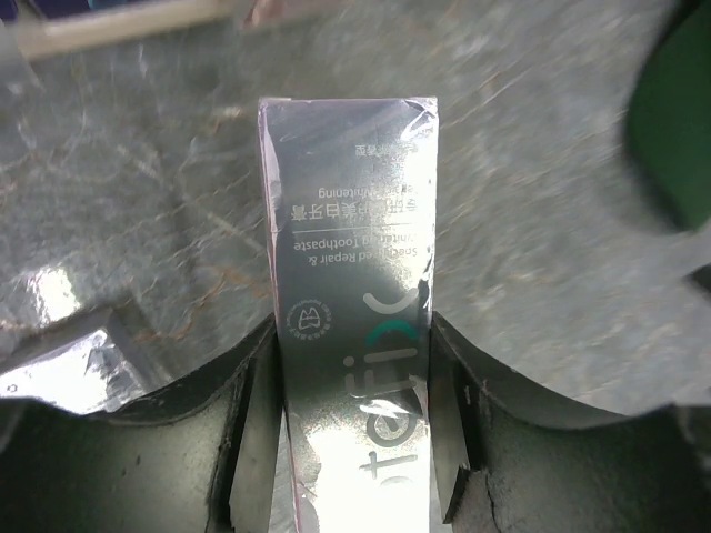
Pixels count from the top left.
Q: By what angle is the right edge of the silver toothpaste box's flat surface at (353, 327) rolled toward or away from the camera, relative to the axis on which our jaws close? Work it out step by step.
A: Normal (right, down, forward): x=0.19, y=0.26, z=-0.95
Line between the fingertips: x=1.00, y=-0.01, z=-0.02
Result: 12 deg away
